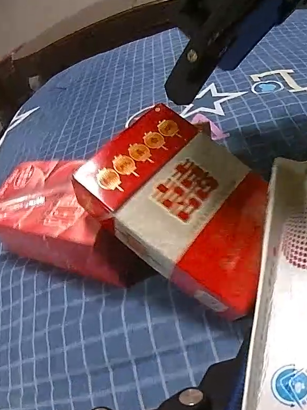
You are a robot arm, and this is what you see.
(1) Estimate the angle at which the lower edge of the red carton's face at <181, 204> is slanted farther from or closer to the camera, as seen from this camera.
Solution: 27 deg closer
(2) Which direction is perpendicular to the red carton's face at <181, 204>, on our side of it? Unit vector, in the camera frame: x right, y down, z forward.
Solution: [0.02, -0.46, -0.89]
